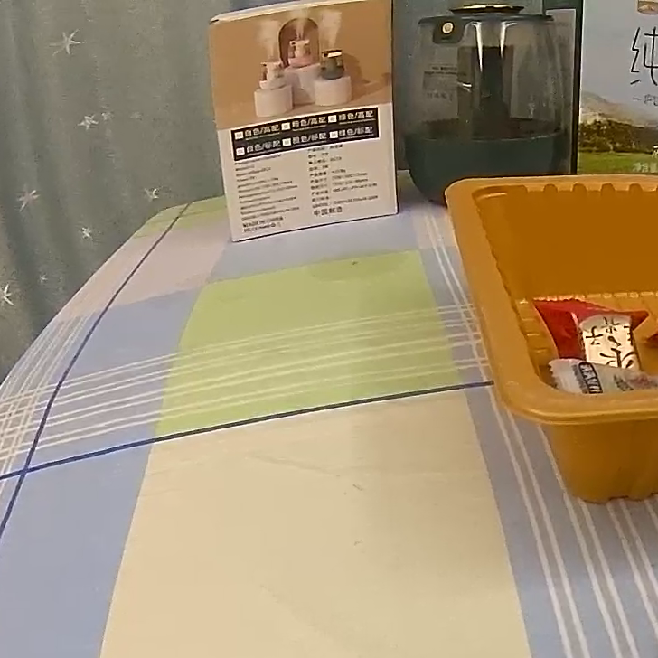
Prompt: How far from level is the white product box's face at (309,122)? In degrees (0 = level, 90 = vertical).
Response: 87 deg

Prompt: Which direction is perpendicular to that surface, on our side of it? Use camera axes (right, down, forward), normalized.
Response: (0.03, 0.41, -0.91)

